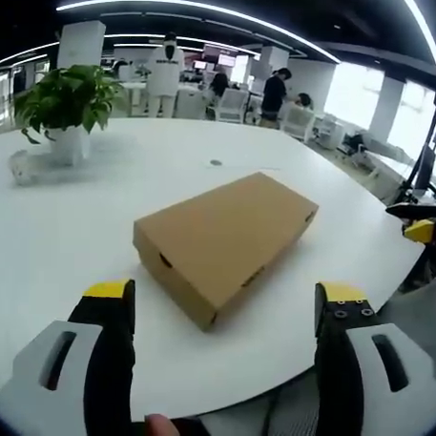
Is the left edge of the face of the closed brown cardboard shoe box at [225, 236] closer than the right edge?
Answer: Yes
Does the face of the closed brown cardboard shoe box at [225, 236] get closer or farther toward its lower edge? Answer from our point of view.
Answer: Closer
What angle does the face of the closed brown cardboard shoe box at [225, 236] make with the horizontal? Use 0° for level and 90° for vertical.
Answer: 0 deg
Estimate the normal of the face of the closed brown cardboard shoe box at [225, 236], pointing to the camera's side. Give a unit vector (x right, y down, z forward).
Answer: [0.18, -0.75, -0.64]
